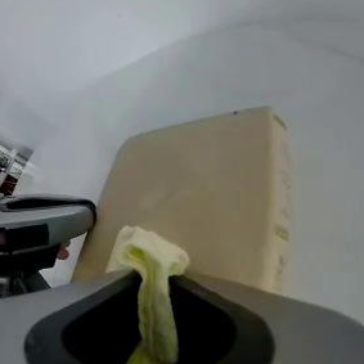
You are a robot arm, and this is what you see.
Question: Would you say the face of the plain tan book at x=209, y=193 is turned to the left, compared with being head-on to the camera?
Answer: yes

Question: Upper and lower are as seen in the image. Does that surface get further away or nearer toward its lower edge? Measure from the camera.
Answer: nearer

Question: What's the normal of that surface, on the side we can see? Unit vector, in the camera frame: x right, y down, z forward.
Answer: [-0.48, -0.41, -0.78]

